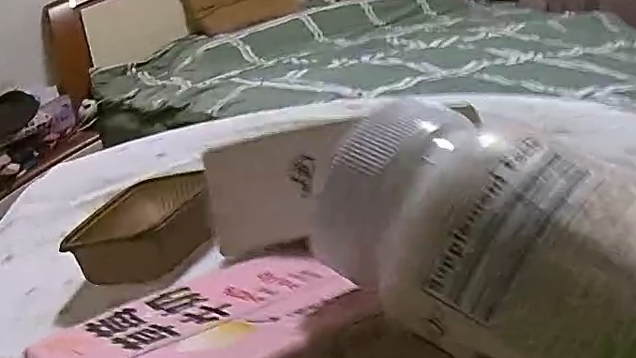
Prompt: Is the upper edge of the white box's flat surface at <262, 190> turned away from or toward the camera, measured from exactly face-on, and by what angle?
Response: 7 degrees away from the camera

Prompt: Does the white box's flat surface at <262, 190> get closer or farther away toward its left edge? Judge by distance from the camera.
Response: Farther away

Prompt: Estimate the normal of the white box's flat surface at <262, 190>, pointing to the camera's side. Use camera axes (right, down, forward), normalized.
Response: x=-0.11, y=-0.14, z=-0.98

